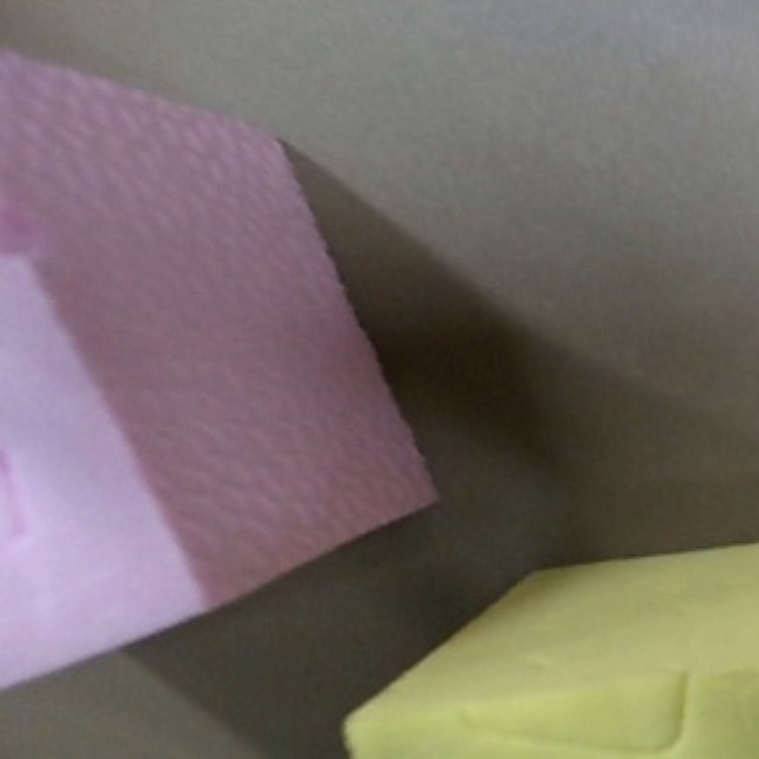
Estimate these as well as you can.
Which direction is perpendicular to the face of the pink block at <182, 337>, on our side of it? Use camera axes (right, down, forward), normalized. x=0.82, y=-0.38, z=-0.42
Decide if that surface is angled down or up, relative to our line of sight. Up.
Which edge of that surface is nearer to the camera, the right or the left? Left.
